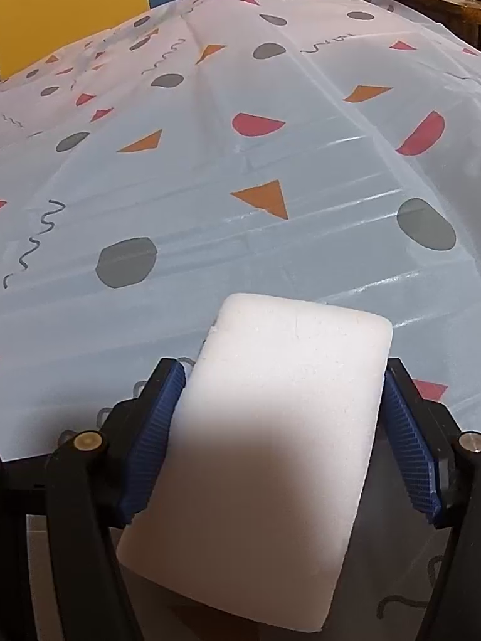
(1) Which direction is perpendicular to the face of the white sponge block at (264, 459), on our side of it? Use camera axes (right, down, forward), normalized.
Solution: (-0.15, -0.53, -0.83)
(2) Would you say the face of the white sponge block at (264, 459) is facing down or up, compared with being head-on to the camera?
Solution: up
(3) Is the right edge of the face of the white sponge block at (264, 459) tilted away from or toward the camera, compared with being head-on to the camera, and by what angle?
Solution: 6 deg toward the camera
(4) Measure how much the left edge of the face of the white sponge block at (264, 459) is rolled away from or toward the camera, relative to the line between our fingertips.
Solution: 4 deg away from the camera
